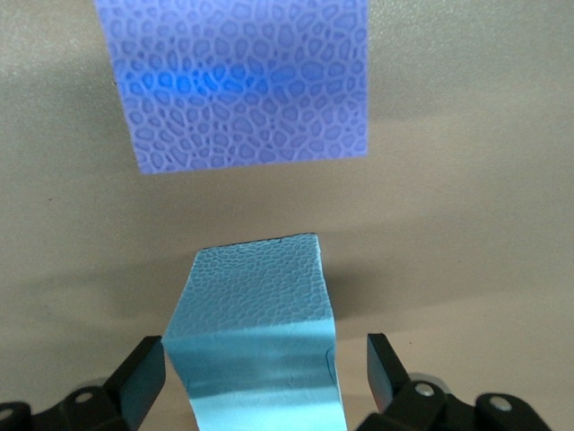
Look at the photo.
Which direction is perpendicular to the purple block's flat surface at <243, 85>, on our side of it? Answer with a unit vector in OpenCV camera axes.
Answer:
[0.00, 0.41, -0.91]
